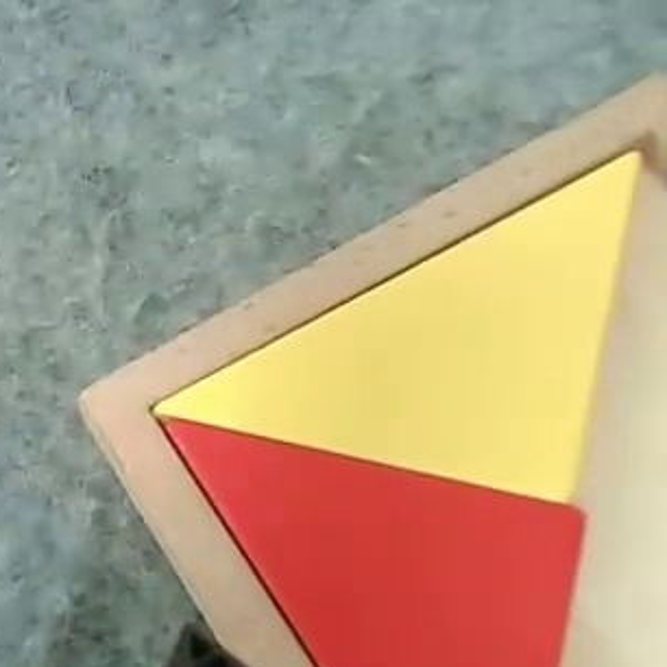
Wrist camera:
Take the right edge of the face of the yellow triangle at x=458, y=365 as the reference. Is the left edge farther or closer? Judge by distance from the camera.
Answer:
closer
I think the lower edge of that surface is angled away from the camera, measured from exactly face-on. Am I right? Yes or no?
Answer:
no
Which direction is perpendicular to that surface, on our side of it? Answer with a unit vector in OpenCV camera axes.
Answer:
[0.10, -0.40, -0.91]
